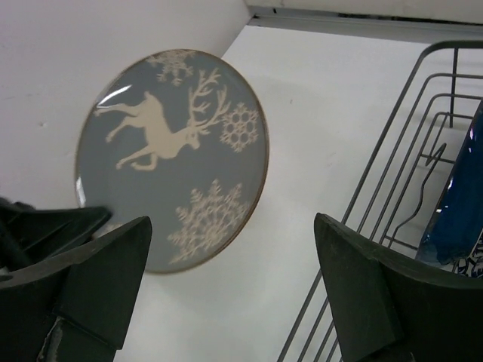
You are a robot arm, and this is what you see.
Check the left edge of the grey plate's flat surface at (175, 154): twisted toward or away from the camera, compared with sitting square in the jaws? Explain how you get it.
Normal (right, down, forward): [-0.51, -0.06, -0.86]
Line between the fingertips: [1.00, -0.01, -0.01]
Result: Away.
